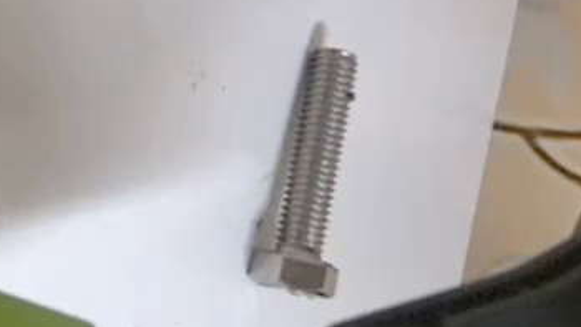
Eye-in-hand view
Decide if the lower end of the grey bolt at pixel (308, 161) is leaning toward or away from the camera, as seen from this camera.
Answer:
toward
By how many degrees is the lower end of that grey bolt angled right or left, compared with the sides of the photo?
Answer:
13° left
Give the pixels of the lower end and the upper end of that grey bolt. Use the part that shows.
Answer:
(280, 289) and (337, 32)
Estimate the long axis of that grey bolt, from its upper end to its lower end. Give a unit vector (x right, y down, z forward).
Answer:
x=-0.23, y=0.96, z=-0.14
